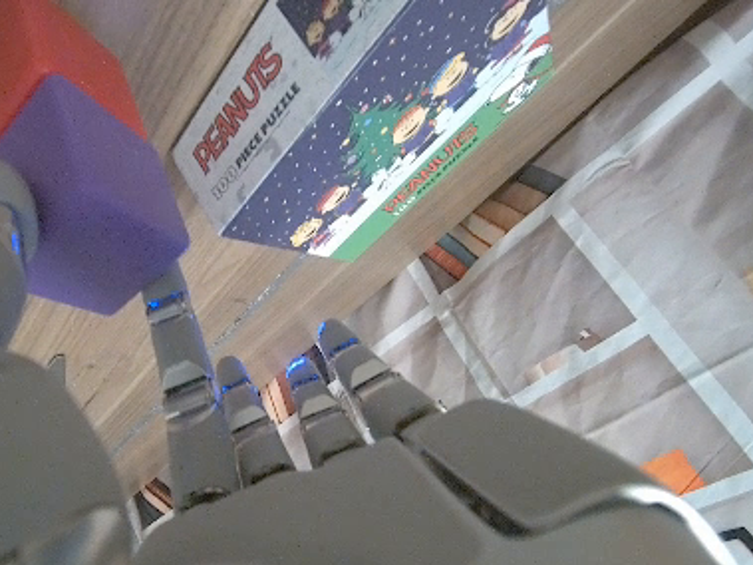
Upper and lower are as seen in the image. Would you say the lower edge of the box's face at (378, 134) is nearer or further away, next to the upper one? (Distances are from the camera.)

further away

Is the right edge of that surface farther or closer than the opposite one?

farther

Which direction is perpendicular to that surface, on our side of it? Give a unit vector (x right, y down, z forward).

(0.55, 0.80, -0.26)

